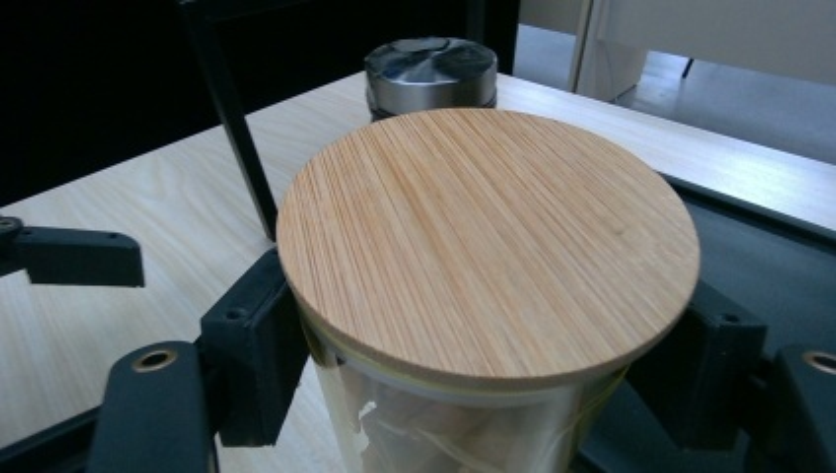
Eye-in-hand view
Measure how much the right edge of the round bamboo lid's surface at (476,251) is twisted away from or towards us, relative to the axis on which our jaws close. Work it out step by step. Normal (right, down, forward): [-0.01, -0.73, -0.68]
Line between the fingertips: [1.00, 0.01, 0.01]
Result: Towards us by 1 degree.
